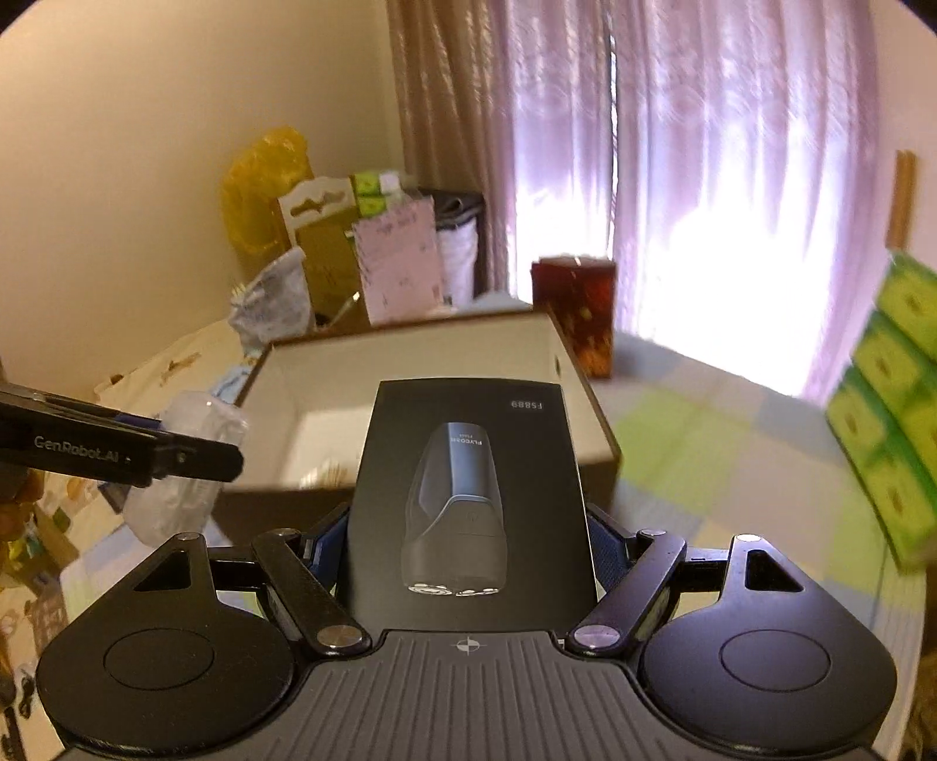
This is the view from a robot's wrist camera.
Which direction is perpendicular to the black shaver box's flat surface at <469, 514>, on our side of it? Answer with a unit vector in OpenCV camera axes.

(-0.03, -0.76, -0.65)

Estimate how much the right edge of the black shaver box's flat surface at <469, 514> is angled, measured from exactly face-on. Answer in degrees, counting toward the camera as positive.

2

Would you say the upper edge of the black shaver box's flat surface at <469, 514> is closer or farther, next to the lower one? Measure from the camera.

farther

